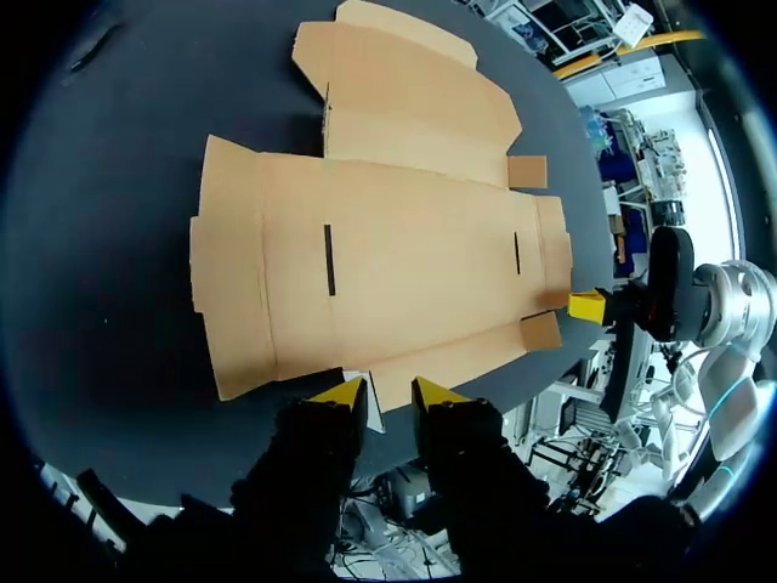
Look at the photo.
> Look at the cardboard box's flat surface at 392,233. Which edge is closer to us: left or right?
the left edge
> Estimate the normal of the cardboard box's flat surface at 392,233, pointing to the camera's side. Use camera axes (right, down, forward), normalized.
x=0.45, y=0.03, z=-0.89
